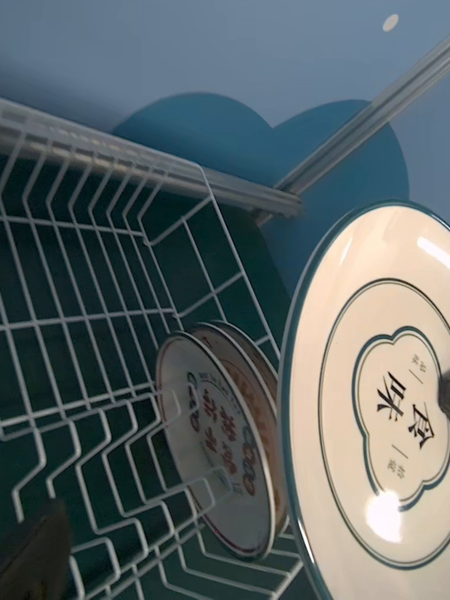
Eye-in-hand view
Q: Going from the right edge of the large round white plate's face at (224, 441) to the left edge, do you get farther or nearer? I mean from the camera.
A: farther
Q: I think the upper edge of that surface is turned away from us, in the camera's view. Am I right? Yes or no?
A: no
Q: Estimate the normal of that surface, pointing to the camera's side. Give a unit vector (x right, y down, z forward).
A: x=-0.83, y=0.23, z=-0.50
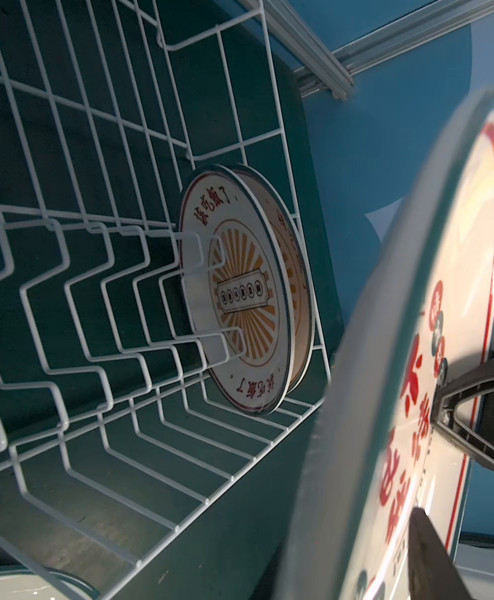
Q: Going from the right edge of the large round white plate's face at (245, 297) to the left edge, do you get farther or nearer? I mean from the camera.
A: farther
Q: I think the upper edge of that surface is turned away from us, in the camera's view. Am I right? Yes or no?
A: no
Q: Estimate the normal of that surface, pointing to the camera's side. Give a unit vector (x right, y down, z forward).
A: x=-0.86, y=0.19, z=-0.47
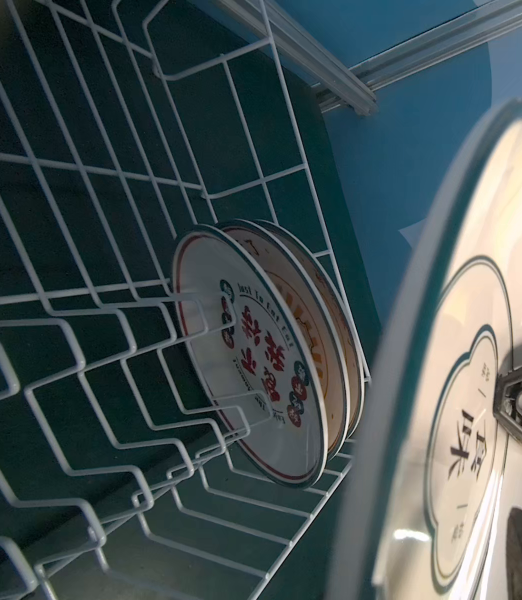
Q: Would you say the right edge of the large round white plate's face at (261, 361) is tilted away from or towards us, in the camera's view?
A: towards us
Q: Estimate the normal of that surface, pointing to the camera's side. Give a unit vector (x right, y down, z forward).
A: x=-0.85, y=0.28, z=-0.45
